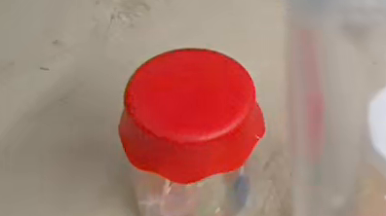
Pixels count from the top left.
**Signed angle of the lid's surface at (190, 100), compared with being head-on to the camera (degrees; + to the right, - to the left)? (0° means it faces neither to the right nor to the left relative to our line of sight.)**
-2

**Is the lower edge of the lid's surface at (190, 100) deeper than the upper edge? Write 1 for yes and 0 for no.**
0

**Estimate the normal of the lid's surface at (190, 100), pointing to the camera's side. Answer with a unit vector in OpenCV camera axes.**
[-0.03, -0.63, -0.78]

